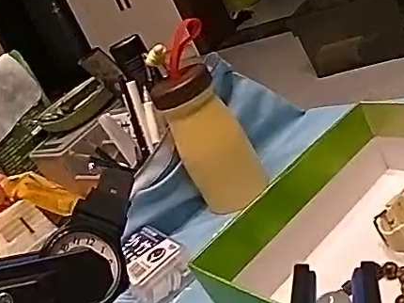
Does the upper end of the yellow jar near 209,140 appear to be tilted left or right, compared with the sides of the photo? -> Left
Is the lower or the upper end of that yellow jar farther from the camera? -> Lower
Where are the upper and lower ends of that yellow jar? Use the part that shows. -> 177,71 and 242,208
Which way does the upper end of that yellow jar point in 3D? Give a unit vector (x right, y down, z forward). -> x=-0.42, y=-0.85, z=-0.31
